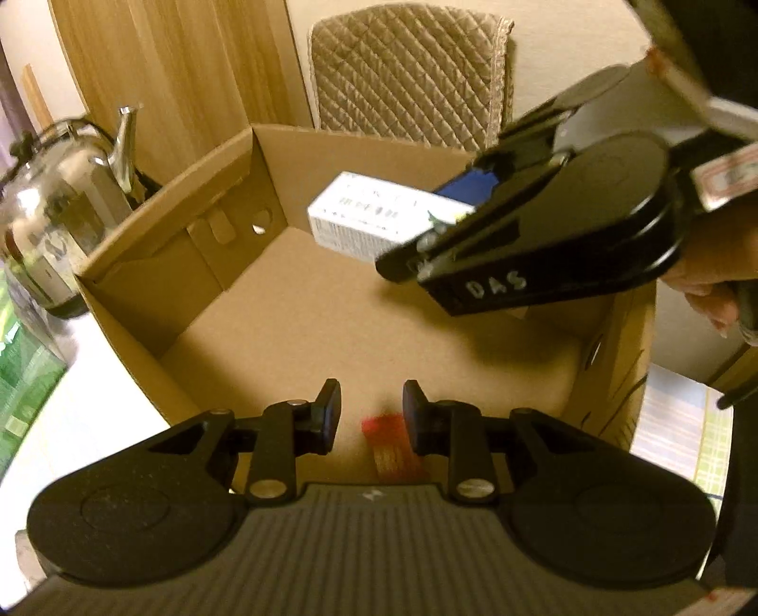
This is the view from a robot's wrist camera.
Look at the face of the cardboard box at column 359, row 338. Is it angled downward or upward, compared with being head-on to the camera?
Up
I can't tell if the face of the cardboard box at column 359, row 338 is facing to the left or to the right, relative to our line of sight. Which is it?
Left
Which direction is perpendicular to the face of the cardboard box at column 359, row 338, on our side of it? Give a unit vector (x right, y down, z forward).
[-0.12, -0.62, -0.78]
